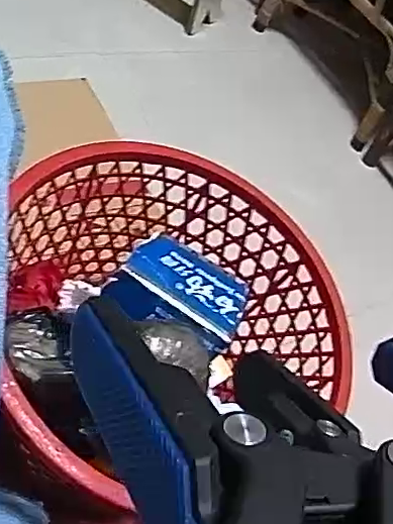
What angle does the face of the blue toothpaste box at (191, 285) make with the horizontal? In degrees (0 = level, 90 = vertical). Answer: 10°
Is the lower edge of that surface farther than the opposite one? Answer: no
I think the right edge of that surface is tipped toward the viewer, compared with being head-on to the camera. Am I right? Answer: no
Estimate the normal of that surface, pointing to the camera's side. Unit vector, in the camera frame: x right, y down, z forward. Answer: x=0.31, y=-0.68, z=-0.67
